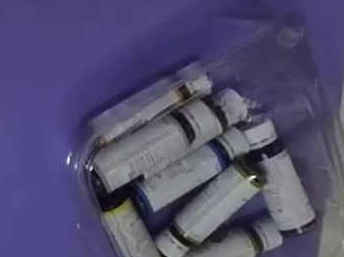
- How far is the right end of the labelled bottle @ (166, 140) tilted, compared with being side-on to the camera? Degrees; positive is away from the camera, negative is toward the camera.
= 21
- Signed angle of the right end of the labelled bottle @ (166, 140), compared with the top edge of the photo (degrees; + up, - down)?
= 28
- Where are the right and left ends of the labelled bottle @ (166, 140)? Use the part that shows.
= (244, 99) and (94, 177)
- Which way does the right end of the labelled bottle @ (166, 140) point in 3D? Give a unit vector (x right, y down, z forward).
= [0.82, -0.44, 0.36]
